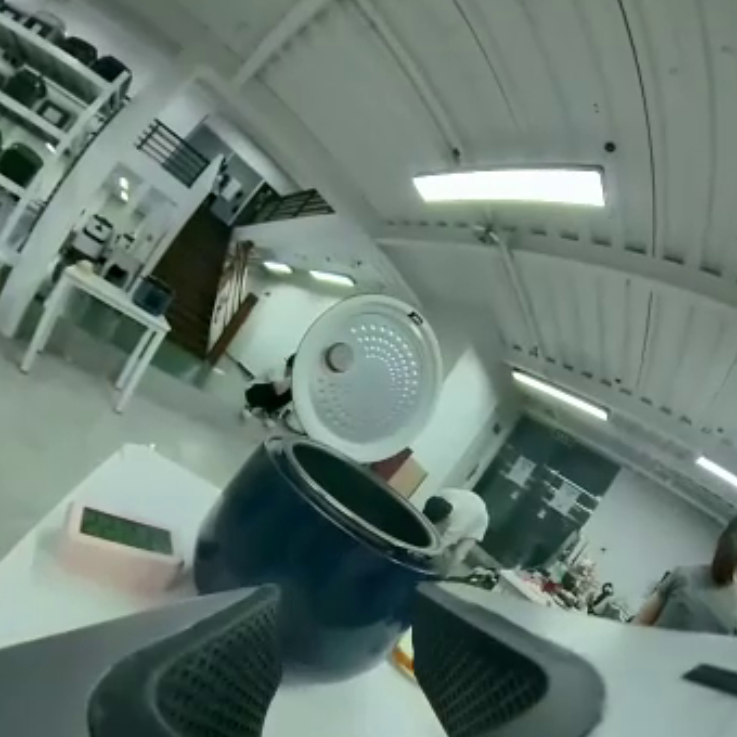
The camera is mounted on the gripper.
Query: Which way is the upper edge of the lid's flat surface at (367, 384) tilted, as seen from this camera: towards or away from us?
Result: Towards us.
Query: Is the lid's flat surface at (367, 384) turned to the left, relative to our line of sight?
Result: No.
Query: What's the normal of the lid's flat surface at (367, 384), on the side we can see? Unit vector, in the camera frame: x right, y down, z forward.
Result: x=0.47, y=0.14, z=-0.87
